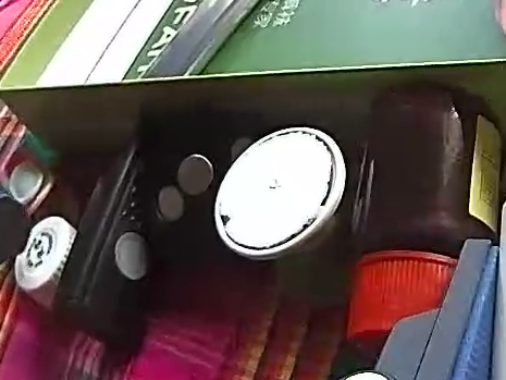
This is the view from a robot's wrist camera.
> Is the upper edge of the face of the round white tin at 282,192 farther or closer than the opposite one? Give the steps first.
Normal (right, down, forward): [-0.49, -0.57, -0.66]
Result: Farther.
